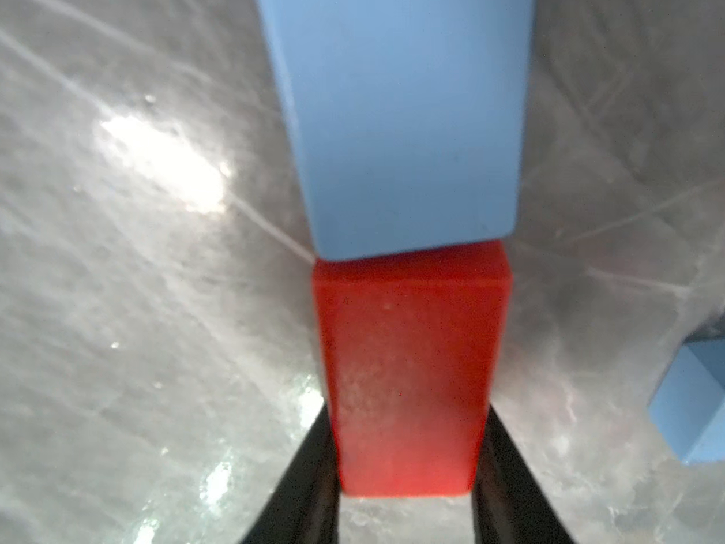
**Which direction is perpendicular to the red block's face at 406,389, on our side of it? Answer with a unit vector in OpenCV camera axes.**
x=-0.07, y=0.61, z=-0.79

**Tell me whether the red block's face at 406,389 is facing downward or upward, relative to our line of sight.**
downward

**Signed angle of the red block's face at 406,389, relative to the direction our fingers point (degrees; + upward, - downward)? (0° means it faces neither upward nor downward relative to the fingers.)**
-1

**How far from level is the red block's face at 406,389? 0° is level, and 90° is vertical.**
5 deg

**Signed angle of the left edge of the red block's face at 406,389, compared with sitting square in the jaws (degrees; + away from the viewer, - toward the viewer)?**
-3

